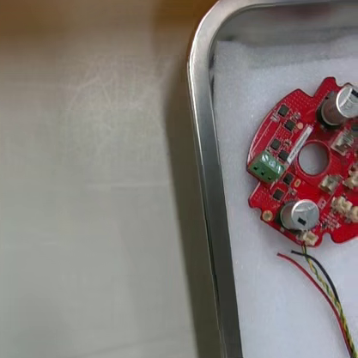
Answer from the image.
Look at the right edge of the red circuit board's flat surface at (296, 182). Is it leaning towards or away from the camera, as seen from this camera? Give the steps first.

Normal (right, down, forward): (0.24, -0.09, -0.97)
Result: Away from the camera.

